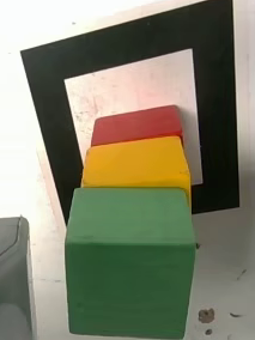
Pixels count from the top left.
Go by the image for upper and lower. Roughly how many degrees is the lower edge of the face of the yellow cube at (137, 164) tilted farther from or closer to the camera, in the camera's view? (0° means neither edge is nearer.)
66 deg closer to the camera
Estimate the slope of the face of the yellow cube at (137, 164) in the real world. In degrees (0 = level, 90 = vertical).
90 deg
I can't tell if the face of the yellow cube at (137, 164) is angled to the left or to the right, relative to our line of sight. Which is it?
to the left
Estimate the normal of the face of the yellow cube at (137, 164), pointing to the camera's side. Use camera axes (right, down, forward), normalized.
x=-0.09, y=-0.91, z=-0.41
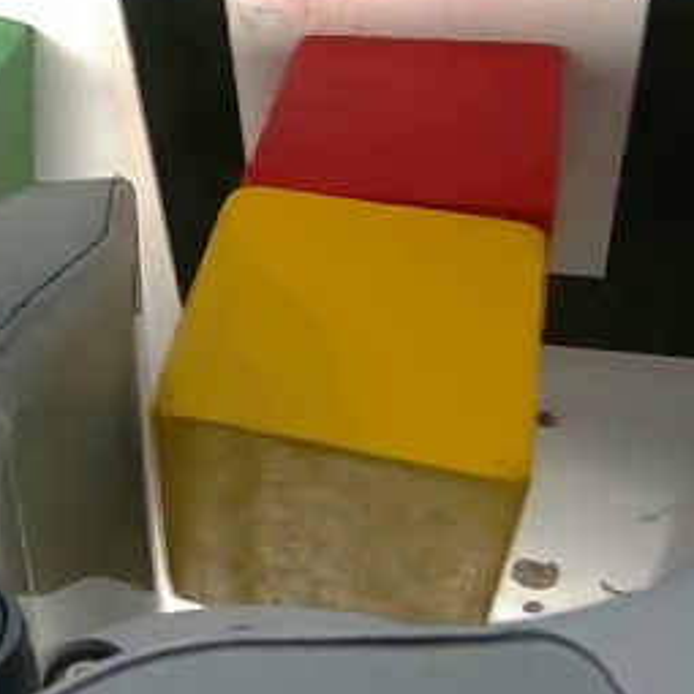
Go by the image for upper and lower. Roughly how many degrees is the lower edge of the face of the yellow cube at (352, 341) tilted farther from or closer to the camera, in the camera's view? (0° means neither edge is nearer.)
42 deg closer to the camera
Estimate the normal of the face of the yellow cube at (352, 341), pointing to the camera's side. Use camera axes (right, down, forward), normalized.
x=0.03, y=-0.66, z=-0.75
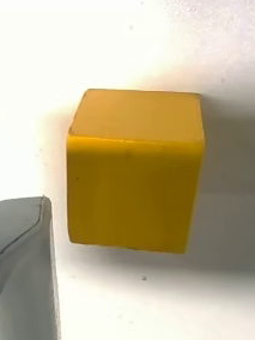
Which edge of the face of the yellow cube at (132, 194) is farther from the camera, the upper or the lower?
the lower edge
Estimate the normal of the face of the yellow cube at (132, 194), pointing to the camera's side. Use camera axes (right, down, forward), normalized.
x=-0.08, y=0.47, z=-0.88
